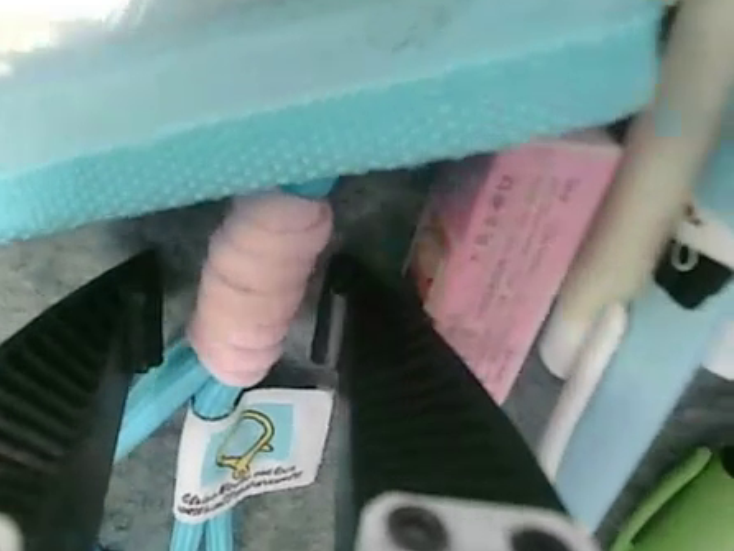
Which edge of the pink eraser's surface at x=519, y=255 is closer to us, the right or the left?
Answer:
left
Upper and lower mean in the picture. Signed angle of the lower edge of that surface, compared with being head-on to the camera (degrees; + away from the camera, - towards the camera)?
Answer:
38
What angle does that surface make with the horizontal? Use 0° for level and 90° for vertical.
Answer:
1°
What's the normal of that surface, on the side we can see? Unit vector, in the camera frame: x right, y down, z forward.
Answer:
(0.14, 0.62, -0.77)
